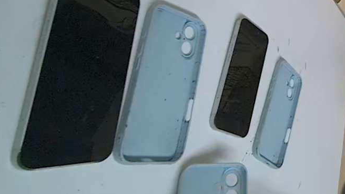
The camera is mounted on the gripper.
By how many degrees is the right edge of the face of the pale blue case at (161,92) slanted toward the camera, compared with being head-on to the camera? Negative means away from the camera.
-40
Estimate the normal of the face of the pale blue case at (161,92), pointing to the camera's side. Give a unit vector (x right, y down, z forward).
[0.66, -0.01, -0.75]
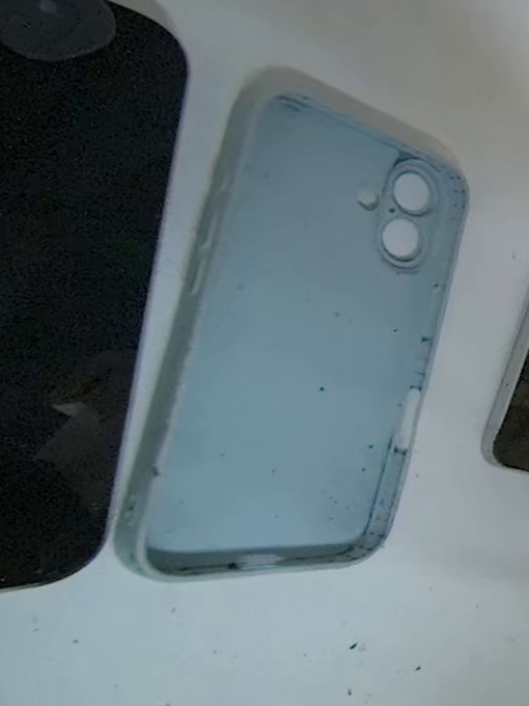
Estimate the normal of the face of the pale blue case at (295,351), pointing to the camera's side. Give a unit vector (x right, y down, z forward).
[0.51, 0.10, -0.86]
